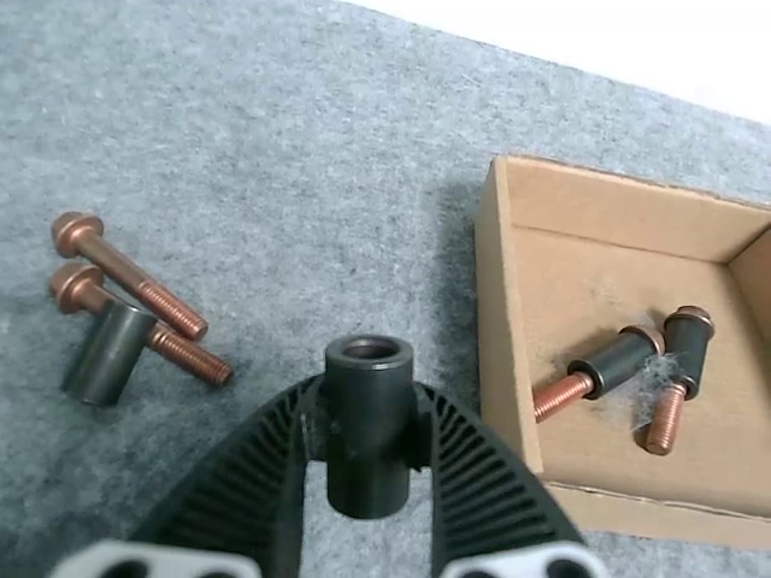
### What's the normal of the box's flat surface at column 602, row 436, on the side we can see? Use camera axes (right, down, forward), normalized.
[0.19, -0.61, -0.77]

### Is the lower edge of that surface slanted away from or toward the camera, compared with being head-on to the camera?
Toward

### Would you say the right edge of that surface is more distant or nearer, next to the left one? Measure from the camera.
More distant

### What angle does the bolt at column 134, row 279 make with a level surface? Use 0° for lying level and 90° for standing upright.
4°

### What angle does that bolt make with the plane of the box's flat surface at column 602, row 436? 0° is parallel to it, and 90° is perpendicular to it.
3°

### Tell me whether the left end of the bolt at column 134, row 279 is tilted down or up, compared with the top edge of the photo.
Up

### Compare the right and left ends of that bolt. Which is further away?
Left

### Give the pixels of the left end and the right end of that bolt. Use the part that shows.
column 57, row 218 and column 203, row 334

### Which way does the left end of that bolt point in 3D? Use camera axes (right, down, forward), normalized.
[-0.79, -0.58, 0.20]

